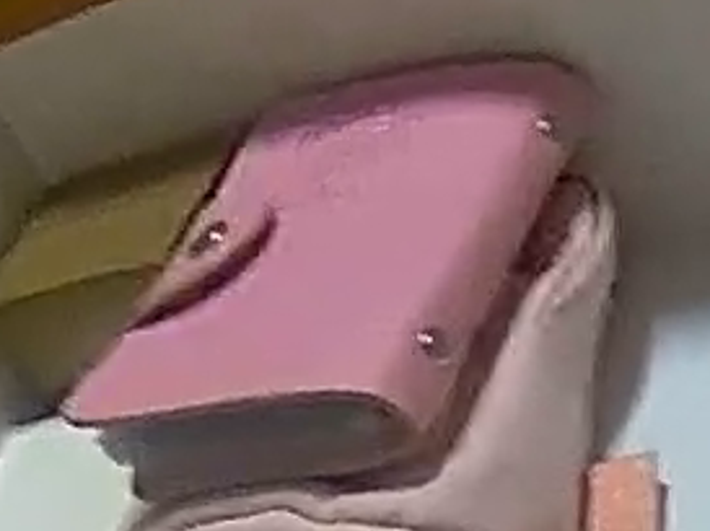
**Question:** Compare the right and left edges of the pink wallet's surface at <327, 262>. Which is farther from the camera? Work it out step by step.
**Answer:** Normal (right, down, forward): x=-0.36, y=-0.78, z=-0.52
Result: The left edge.

